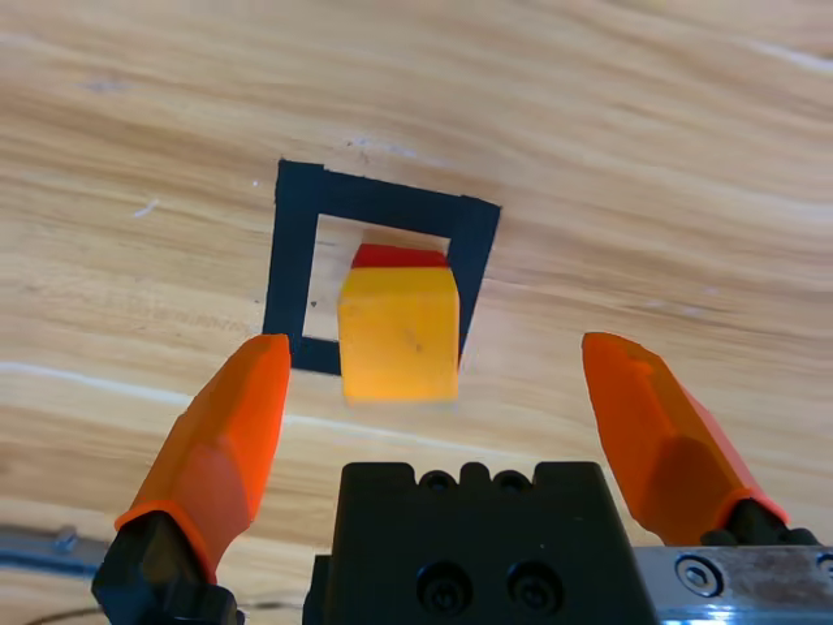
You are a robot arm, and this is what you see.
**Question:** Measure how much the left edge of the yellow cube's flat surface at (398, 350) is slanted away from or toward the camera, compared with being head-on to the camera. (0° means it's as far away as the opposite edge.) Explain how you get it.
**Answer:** Normal (right, down, forward): [0.00, 0.36, -0.93]
Result: 2° away.

